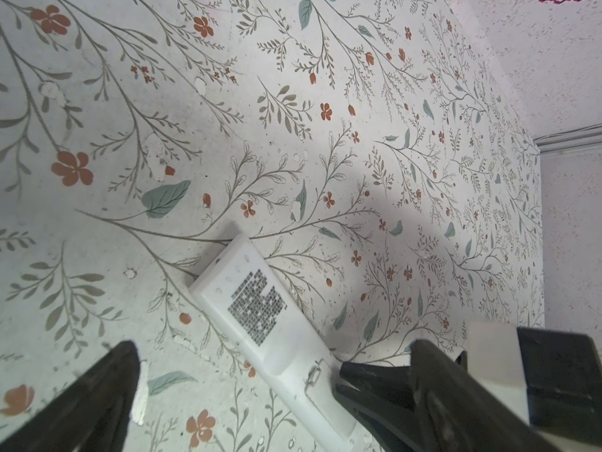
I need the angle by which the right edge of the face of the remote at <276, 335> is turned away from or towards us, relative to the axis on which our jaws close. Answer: Away from us by 35 degrees
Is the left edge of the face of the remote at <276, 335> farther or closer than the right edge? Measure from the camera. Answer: Closer
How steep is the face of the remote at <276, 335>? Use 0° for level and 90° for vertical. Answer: 1 degree
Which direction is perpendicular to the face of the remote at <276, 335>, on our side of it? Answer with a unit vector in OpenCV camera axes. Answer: (0.64, -0.04, -0.77)
